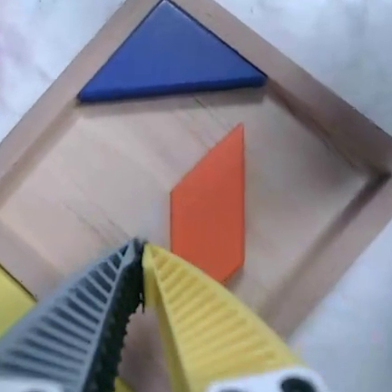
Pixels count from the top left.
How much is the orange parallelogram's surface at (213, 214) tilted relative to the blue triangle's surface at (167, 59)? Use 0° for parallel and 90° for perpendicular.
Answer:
0°.
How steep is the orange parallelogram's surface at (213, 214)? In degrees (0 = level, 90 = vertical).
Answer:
1°.
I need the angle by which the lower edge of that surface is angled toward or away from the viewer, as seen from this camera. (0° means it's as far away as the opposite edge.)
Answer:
Toward by 1°.
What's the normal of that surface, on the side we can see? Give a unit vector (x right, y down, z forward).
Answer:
[-0.01, -0.07, -1.00]
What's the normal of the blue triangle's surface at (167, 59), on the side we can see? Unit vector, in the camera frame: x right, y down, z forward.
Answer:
[-0.02, -0.06, -1.00]
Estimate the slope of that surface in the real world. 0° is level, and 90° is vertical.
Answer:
1°.
